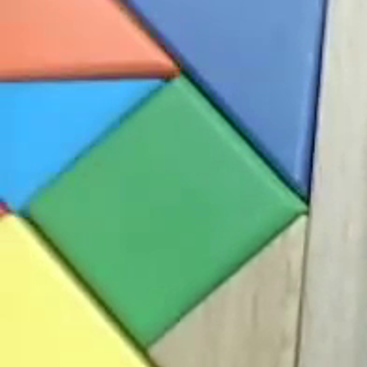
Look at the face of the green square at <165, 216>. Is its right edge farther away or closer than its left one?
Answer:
closer
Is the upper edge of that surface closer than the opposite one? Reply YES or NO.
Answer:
NO
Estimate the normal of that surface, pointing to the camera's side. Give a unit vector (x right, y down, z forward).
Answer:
[-0.46, -0.38, -0.80]
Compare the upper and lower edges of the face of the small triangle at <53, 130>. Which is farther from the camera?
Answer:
upper
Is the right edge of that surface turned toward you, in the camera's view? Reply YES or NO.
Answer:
YES
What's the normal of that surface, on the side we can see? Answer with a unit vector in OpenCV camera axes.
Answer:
[-0.48, -0.40, -0.78]
